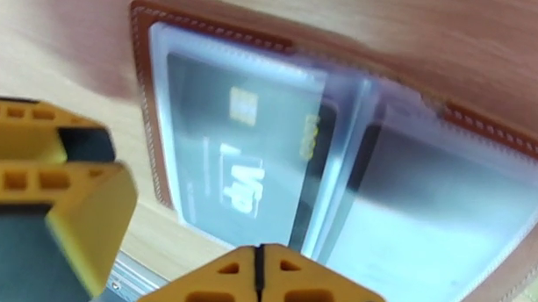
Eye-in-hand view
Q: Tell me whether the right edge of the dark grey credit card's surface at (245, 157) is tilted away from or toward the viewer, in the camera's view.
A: Toward.
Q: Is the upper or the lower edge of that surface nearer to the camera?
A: Upper.
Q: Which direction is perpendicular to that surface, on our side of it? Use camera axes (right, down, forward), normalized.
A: [-0.44, 0.56, -0.70]
